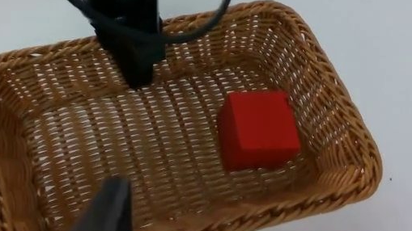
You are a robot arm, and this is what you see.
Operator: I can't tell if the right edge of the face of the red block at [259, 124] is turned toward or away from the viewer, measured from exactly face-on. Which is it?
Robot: away from the viewer
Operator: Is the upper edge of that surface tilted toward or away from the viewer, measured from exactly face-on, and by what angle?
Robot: 27° away from the viewer
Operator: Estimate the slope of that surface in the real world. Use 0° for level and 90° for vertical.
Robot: 3°
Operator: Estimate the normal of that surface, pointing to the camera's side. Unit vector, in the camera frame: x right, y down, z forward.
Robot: x=0.21, y=-0.45, z=-0.87
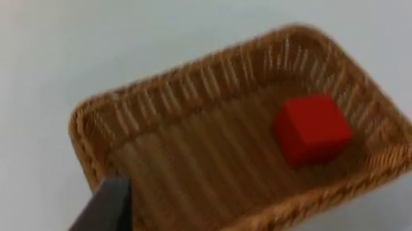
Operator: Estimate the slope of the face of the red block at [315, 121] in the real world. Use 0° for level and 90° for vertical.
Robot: 1°
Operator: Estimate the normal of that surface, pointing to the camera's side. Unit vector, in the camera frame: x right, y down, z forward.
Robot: x=0.12, y=-0.54, z=-0.83
